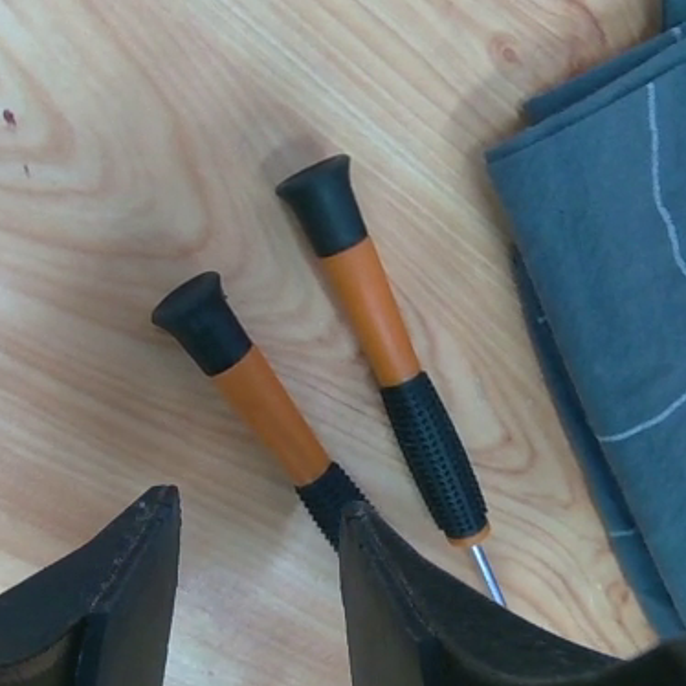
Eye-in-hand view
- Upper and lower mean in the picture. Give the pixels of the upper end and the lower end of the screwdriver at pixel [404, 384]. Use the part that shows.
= [309, 167] and [499, 605]
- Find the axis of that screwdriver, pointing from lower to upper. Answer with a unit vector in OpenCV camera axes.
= [-0.40, -0.87, -0.29]
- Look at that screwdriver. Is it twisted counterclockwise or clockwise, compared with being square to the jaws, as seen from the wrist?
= CCW
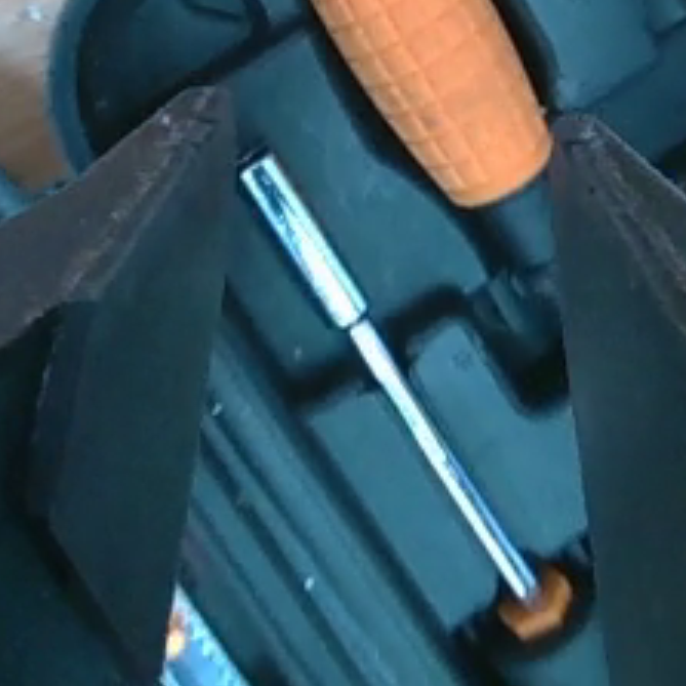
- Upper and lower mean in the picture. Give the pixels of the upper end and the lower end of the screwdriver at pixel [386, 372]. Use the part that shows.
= [251, 160] and [535, 605]
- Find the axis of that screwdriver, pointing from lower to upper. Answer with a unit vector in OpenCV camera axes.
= [-0.52, -0.78, -0.33]
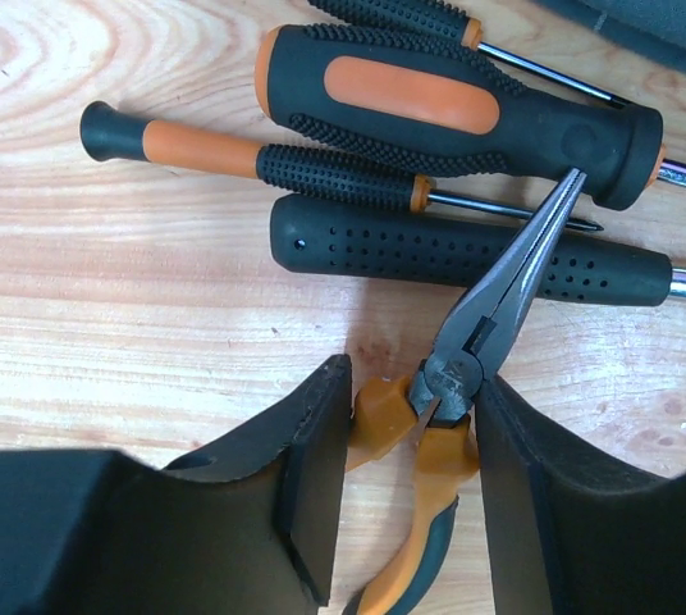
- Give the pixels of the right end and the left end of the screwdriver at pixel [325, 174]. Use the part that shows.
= [530, 216] and [81, 124]
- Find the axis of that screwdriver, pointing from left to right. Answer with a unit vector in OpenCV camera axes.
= [0.97, 0.20, -0.15]
